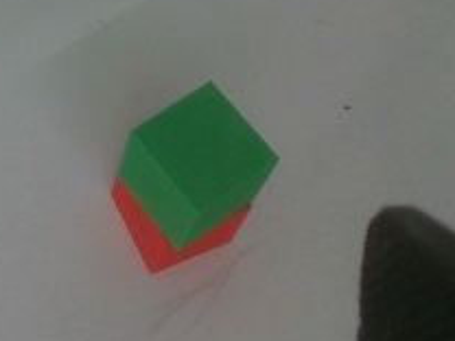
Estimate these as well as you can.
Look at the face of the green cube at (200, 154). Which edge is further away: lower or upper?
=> Upper.
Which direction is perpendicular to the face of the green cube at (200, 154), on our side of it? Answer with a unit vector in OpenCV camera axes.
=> (0.14, -0.34, -0.93)
